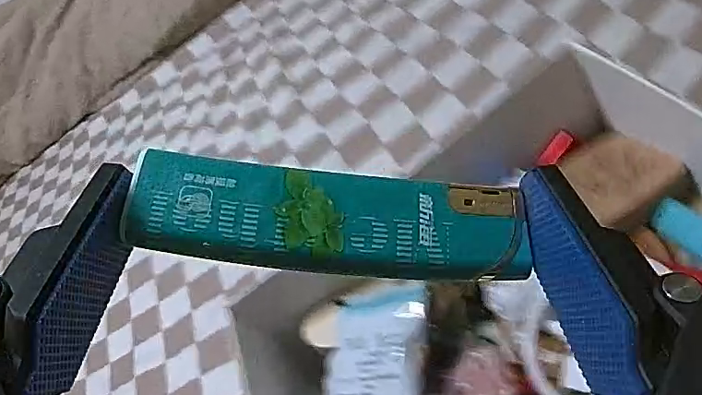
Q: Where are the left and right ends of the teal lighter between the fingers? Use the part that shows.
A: (121, 192) and (534, 239)
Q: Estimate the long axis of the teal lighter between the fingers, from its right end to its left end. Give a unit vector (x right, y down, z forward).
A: [-0.99, -0.11, -0.06]
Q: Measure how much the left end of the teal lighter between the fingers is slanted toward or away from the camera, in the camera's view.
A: 2° toward
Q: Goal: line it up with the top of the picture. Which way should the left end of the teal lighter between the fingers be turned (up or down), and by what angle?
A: turn it 7° down
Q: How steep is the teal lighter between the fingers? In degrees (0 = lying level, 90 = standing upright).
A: 38°
